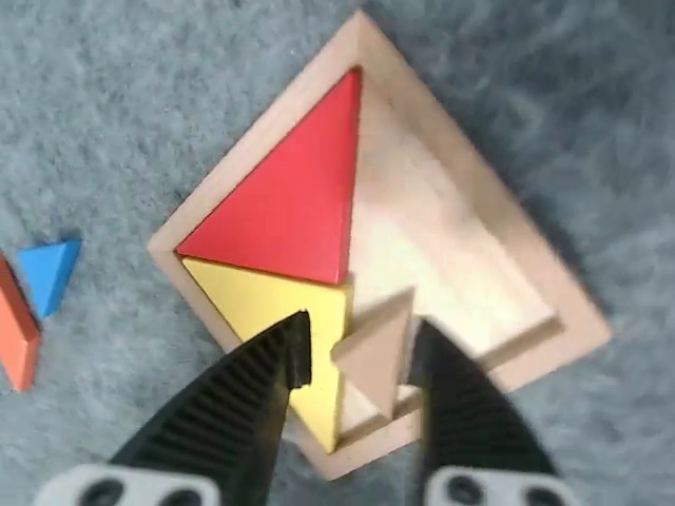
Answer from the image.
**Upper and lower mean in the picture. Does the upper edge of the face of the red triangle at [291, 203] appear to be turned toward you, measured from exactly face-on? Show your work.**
Normal (right, down, forward): (-0.43, 0.27, -0.86)
Result: Yes.

